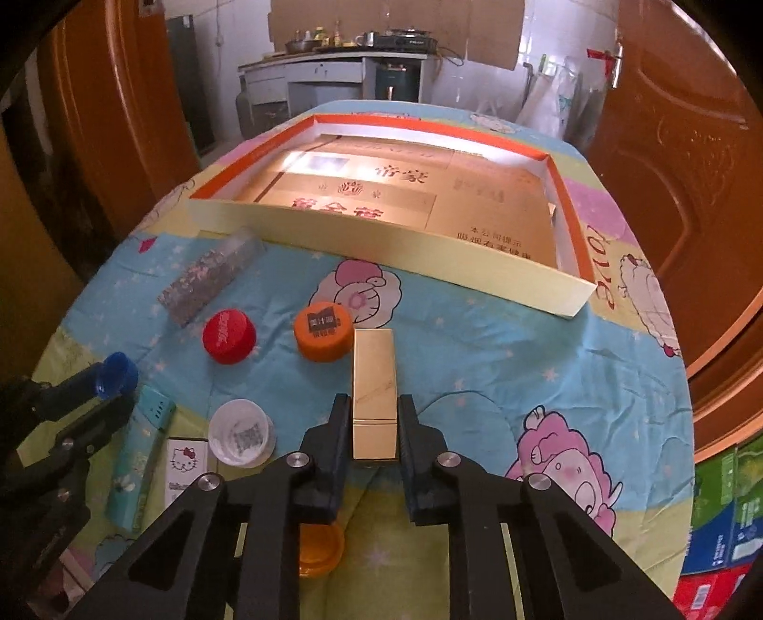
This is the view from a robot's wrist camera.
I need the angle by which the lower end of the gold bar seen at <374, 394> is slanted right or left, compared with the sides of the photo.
2° right
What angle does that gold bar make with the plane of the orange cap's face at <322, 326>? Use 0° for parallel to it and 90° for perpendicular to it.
2°
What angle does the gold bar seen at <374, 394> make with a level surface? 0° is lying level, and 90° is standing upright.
0°
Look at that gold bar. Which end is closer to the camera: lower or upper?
the lower end
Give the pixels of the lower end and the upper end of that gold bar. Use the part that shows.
<376, 460> and <372, 328>
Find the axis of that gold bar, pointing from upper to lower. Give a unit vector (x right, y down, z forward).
x=0.04, y=0.81, z=-0.59
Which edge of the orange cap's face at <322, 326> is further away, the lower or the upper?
the upper edge
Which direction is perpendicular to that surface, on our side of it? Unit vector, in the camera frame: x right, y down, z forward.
x=-0.01, y=-0.62, z=-0.78
